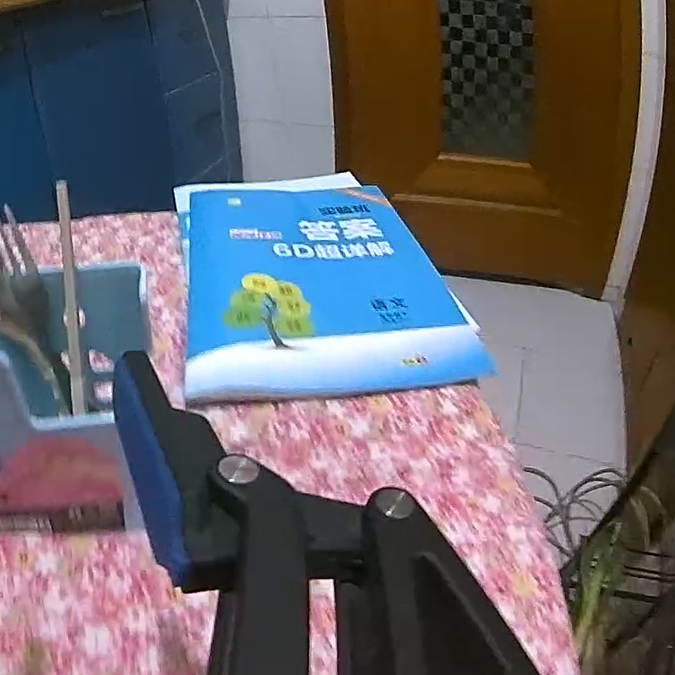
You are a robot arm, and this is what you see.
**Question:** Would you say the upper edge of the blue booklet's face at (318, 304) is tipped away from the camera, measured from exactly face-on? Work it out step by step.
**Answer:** Normal (right, down, forward): [0.16, -0.80, -0.59]
Result: Yes

